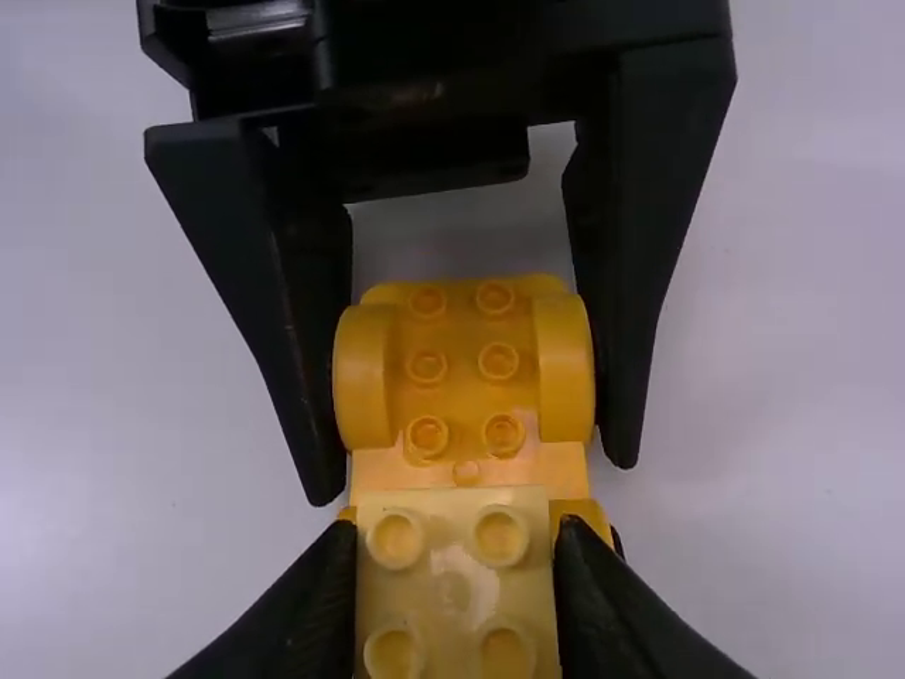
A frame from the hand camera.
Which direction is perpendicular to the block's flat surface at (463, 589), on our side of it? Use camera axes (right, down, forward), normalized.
[-0.07, -0.37, -0.93]
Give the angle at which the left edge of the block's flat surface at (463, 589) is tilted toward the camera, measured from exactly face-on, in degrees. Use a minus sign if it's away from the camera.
-3
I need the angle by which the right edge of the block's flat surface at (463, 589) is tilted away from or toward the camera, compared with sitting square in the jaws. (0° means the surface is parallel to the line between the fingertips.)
3 deg toward the camera.
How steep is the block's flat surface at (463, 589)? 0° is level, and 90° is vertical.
2 deg.
